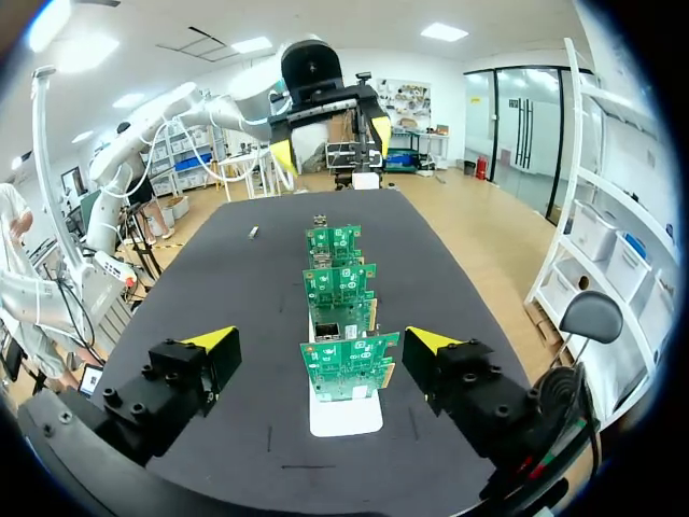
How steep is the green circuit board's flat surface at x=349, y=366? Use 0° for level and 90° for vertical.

89 degrees.

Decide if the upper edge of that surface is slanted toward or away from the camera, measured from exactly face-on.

Toward.

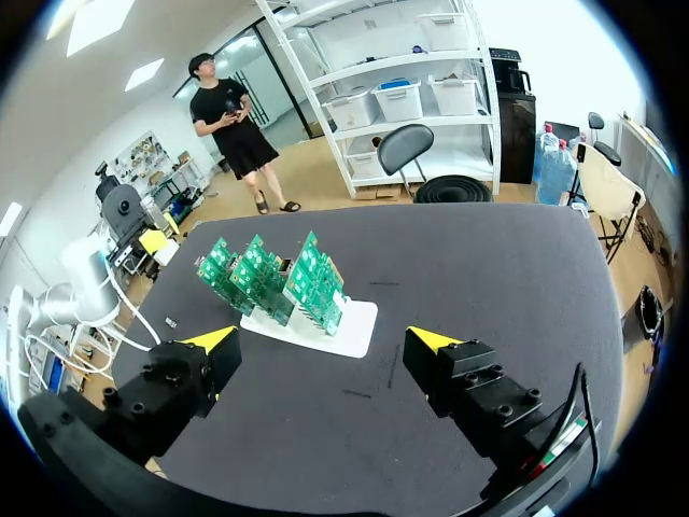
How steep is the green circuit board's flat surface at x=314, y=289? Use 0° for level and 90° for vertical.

89 degrees.

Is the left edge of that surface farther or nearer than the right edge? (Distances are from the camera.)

Nearer.

